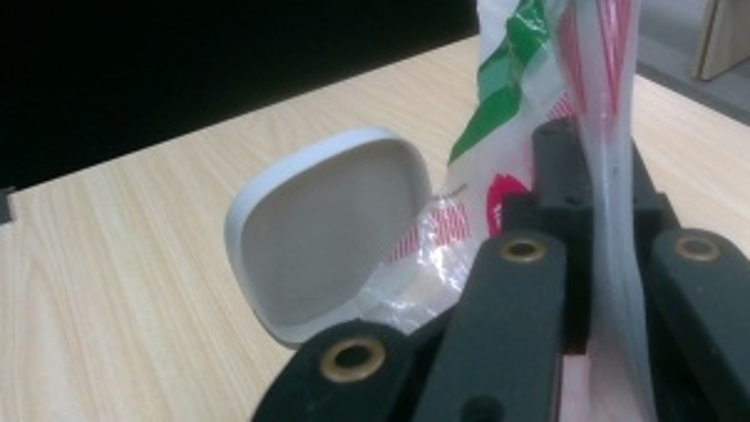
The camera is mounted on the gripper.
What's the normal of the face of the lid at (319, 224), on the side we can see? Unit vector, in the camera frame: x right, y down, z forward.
x=0.58, y=0.51, z=-0.64
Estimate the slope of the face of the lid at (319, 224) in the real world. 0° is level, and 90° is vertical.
89°
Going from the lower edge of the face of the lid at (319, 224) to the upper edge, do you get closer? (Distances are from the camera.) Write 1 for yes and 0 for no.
1
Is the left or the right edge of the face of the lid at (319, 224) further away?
right
